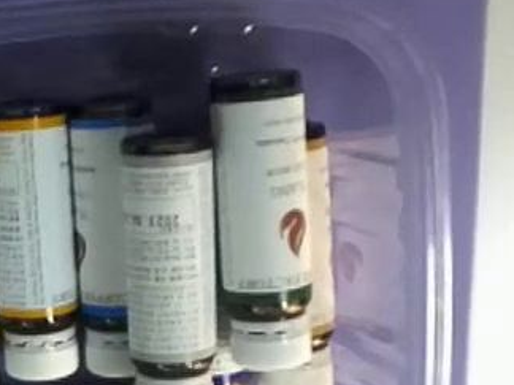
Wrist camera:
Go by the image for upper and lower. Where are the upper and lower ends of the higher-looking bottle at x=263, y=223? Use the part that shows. x=255, y=71 and x=270, y=370
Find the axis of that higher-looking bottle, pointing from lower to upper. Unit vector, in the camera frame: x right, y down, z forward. [-0.06, -0.99, -0.13]
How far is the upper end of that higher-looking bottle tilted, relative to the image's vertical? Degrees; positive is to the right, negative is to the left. -3
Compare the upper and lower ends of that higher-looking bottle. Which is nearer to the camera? The upper end.
